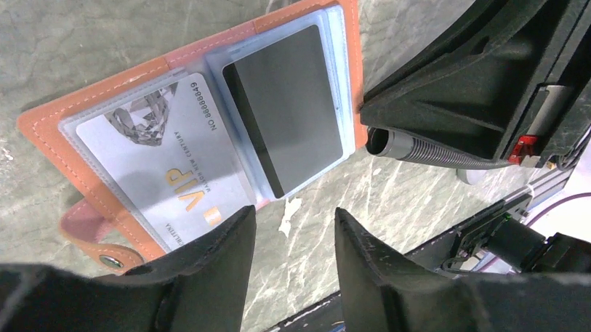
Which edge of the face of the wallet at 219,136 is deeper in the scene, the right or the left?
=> right
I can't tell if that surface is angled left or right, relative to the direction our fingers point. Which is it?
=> right
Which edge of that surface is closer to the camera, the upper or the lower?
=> upper
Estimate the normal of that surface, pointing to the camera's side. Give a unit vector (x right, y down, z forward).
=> (0.52, 0.43, -0.74)
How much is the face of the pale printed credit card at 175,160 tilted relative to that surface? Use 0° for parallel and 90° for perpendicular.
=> 1°
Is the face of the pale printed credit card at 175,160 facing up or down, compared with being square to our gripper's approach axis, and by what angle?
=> 19° up
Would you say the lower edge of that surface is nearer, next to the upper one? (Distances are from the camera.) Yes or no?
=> no
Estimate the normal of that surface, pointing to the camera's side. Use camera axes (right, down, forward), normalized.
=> (0.54, 0.42, -0.73)
